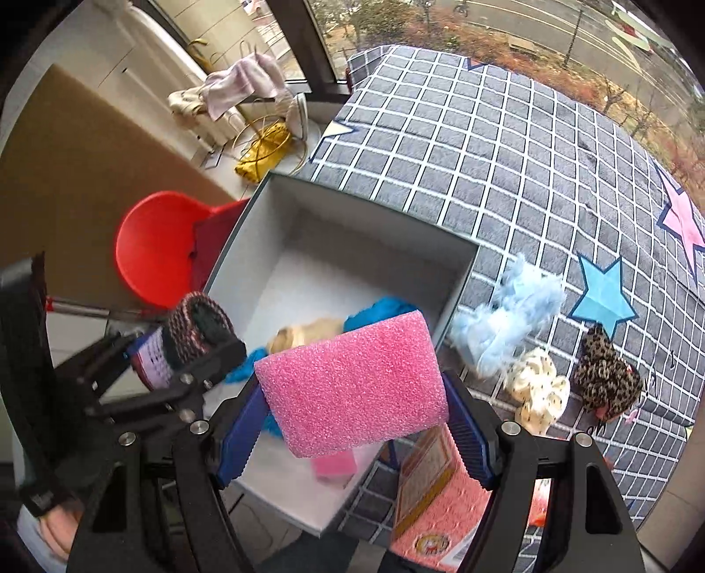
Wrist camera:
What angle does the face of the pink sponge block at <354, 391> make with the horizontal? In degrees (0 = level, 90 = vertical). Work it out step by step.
Normal (right, down, forward): (-0.07, -0.16, -0.98)
Up: (-0.20, -0.18, -0.96)
Result: 8 degrees.
